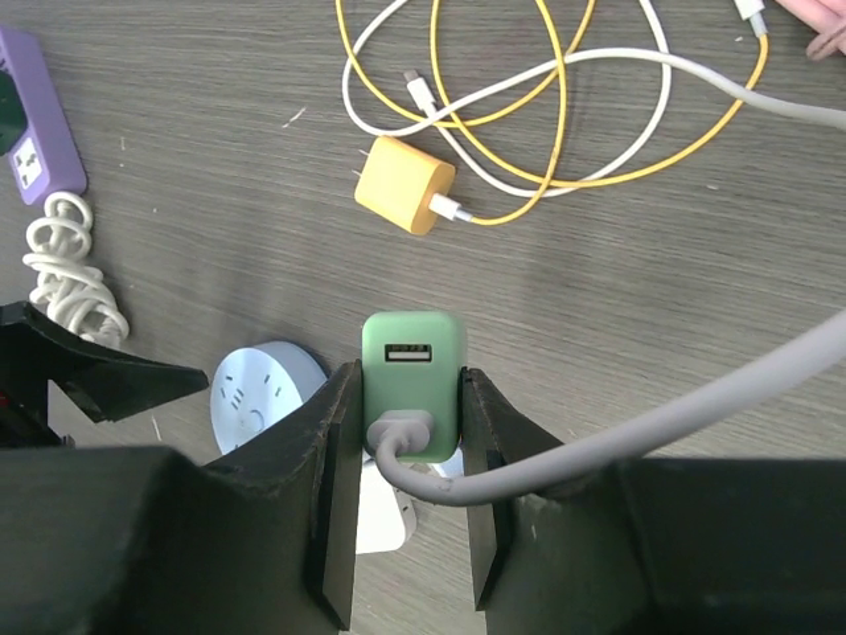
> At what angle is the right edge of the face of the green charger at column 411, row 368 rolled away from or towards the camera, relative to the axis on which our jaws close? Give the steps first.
Normal (right, down, forward): [-0.10, -0.06, -0.99]
Line between the fingertips: [1.00, 0.01, 0.00]
Result: 6 degrees towards
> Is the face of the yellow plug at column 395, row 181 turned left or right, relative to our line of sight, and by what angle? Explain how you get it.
Normal (right, down, forward): [-0.46, 0.12, -0.88]
Result: 30 degrees left
